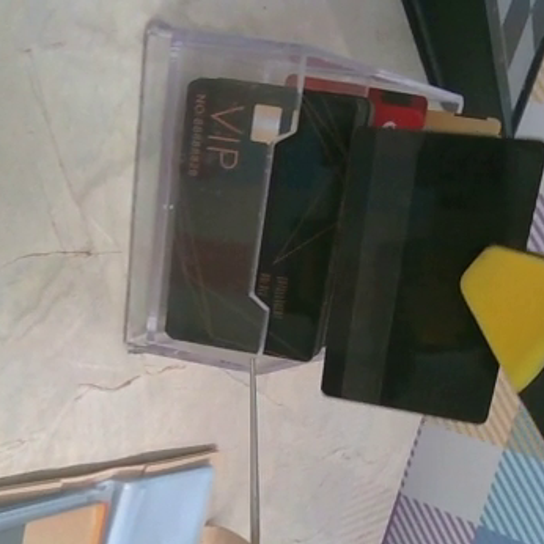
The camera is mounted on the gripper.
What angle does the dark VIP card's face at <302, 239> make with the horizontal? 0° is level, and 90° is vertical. 63 degrees.
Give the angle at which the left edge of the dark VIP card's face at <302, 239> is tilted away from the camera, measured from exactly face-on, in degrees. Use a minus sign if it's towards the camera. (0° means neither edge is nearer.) 2
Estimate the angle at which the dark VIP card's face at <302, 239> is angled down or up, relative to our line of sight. 4 degrees down.
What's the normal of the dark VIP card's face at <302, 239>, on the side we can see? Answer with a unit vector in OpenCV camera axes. [-0.08, 0.12, -0.99]
